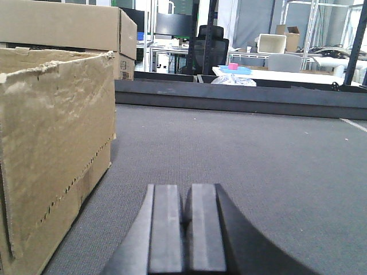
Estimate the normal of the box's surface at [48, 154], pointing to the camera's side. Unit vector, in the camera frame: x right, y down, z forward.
(1.00, 0.09, 0.03)

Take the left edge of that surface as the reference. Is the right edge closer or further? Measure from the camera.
Further.

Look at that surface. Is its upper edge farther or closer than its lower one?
Closer.

